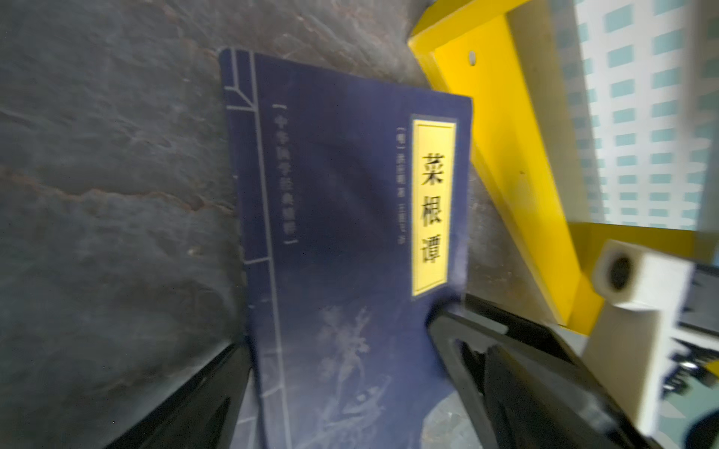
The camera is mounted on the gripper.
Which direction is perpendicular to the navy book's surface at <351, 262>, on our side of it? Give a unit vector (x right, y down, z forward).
x=0.56, y=0.13, z=-0.82
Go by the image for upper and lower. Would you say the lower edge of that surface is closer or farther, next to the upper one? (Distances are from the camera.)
Farther.
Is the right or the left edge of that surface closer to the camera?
Left.
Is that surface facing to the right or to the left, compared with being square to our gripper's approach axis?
Right.
